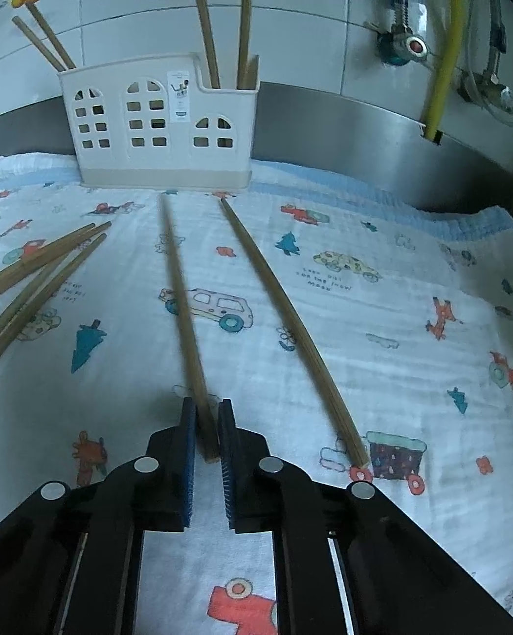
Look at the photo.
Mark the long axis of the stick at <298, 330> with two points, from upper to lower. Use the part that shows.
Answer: <219, 199> and <363, 467>
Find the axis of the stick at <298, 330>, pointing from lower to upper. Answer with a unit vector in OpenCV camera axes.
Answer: (-0.34, -0.72, 0.61)
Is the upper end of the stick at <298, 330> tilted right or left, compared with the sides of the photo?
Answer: left
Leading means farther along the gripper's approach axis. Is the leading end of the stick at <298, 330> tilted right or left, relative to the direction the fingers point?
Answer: left
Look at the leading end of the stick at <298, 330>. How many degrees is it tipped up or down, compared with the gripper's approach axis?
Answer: 36° up
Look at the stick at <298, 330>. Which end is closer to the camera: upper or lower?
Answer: lower
